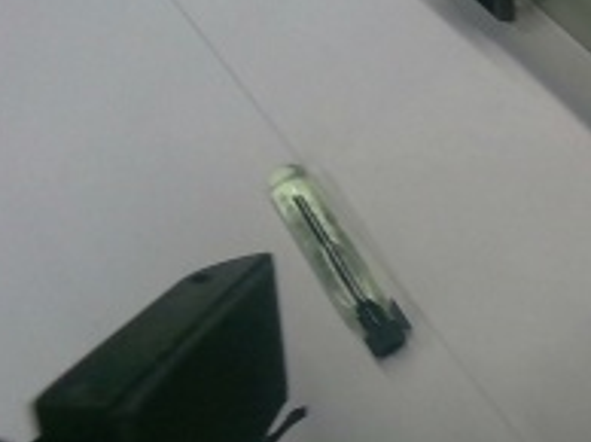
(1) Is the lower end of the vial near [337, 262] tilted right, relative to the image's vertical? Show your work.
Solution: Ends: lower [396, 350]; upper [277, 169]
Result: yes
